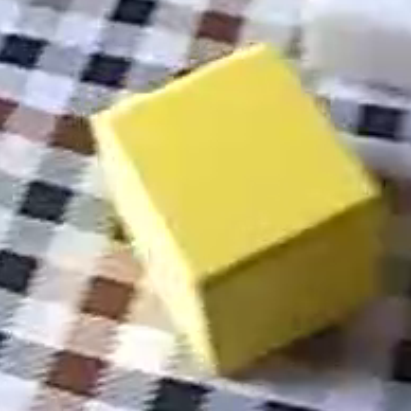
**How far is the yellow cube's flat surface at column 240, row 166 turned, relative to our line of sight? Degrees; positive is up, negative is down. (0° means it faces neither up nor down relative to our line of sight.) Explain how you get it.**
Normal (right, down, forward): (-0.12, -0.49, -0.86)
Result: 31

